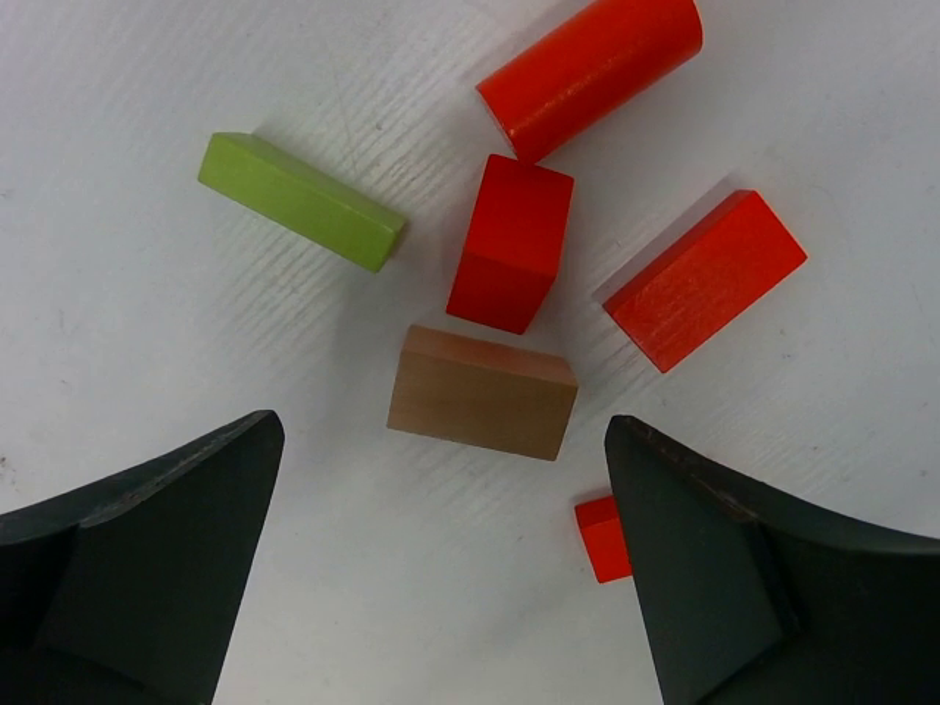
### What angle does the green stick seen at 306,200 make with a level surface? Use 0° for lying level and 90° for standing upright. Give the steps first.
Ends: left 205,149; right 396,246
Axis, right to left (right, down, forward): (-0.89, -0.43, -0.16)
Up: (-0.01, 0.33, -0.94)
Result: 1°

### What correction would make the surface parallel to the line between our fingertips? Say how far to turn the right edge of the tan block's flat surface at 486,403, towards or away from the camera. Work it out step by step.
Normal (right, down, forward): (0.00, 0.32, -0.95)
Line between the fingertips: (1.00, 0.00, 0.01)
Result: 0°

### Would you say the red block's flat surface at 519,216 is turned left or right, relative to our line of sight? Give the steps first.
Normal (right, down, forward): (0.19, -0.32, -0.93)
Result: right

